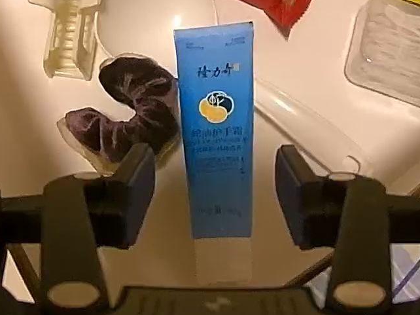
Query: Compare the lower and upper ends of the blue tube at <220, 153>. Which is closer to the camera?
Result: The lower end.
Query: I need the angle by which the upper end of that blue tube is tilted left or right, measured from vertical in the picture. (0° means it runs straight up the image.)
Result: 4 degrees left.
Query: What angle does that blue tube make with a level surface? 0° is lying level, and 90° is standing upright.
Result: 1 degree.
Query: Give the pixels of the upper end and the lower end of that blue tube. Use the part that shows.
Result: <212, 24> and <228, 282>
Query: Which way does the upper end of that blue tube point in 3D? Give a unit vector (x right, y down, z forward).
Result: [-0.05, -0.97, 0.24]
